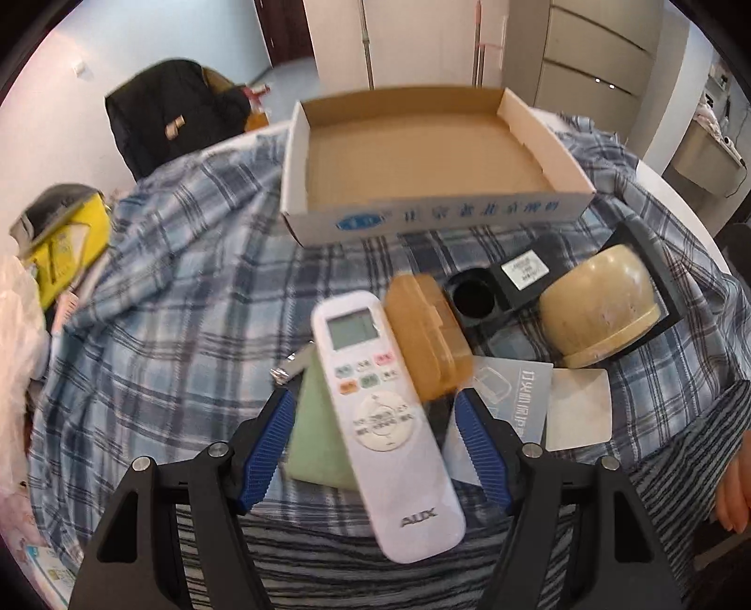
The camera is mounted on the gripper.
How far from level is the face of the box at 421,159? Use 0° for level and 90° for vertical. 1°
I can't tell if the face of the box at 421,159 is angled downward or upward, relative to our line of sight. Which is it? upward
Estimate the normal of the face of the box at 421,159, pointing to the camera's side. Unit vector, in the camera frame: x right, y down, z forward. [-0.07, -0.40, -0.91]
